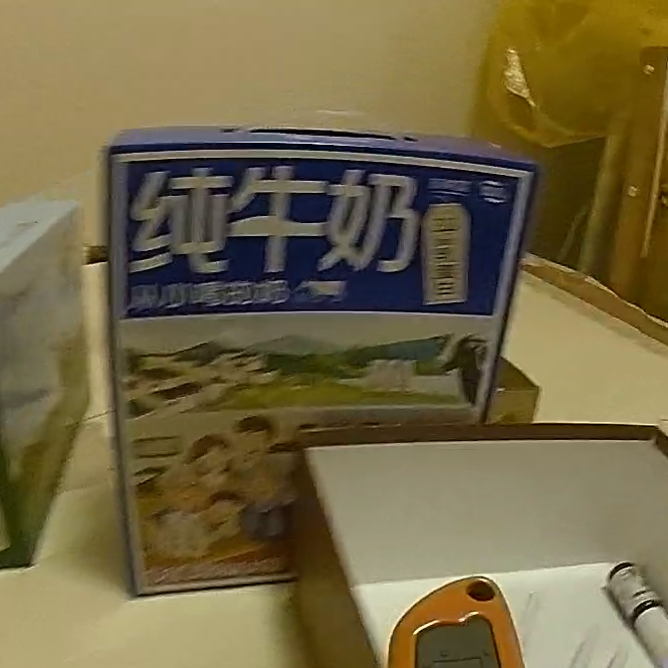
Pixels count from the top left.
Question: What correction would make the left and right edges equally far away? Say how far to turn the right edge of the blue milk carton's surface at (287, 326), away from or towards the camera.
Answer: turn it 8° towards the camera

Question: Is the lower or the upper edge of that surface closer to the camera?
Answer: the upper edge

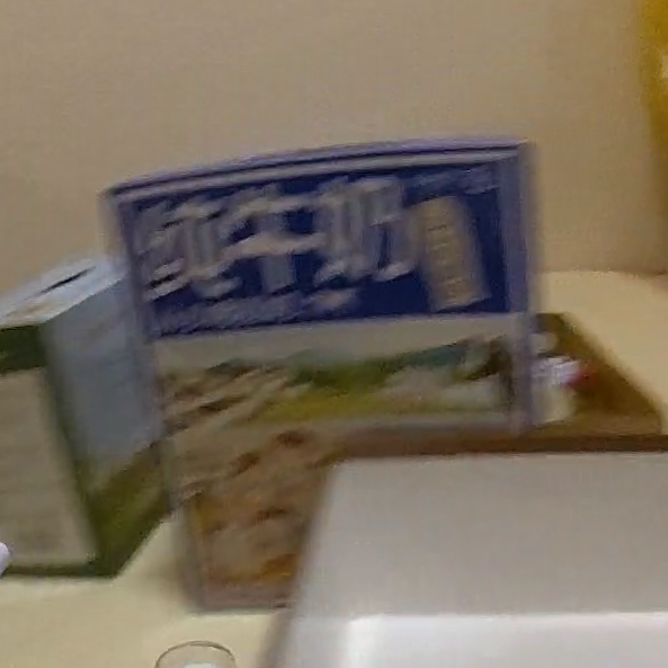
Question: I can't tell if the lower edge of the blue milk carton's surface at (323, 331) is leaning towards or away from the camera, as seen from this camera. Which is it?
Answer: away from the camera

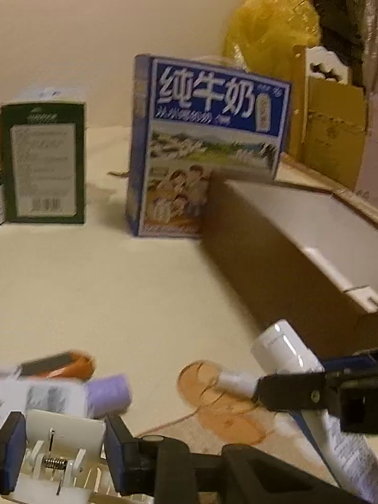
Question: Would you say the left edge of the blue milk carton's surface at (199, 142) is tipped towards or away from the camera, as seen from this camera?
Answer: towards the camera

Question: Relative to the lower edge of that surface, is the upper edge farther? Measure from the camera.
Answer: no

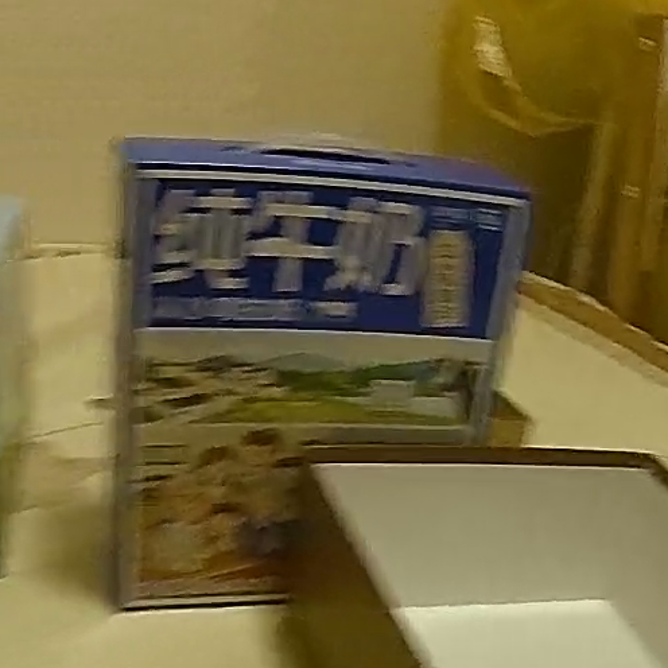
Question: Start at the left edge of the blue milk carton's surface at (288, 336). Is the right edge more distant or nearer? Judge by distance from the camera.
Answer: more distant

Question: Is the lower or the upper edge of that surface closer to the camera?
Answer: the upper edge

